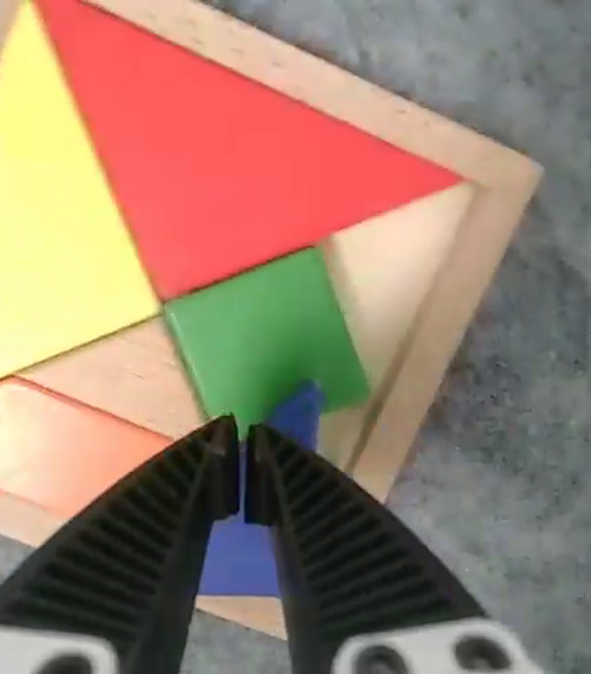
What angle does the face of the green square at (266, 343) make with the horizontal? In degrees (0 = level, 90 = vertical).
2 degrees
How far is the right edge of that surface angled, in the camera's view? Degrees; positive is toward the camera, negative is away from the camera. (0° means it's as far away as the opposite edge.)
-2
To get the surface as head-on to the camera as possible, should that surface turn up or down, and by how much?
Turn it 8 degrees up
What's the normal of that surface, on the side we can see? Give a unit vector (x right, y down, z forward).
x=0.08, y=0.13, z=-0.99
